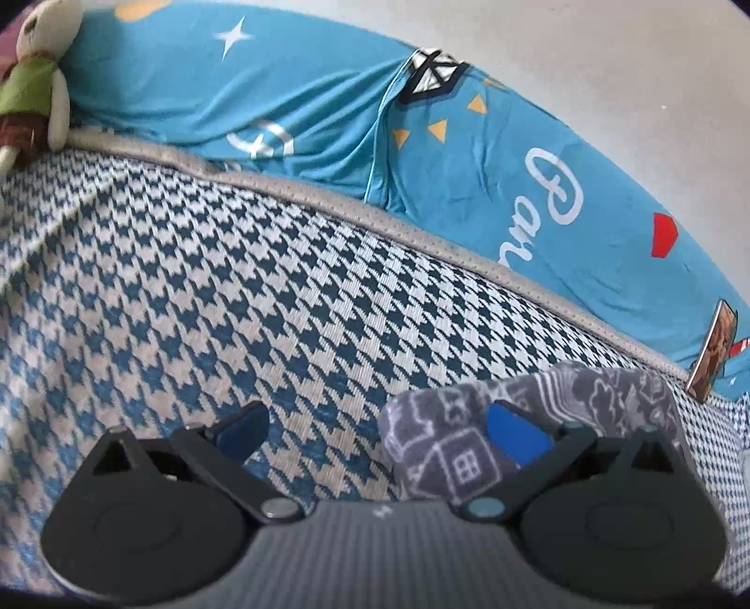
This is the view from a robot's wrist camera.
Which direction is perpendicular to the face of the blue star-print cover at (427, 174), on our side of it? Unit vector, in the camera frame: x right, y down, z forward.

[-0.04, 0.40, -0.92]

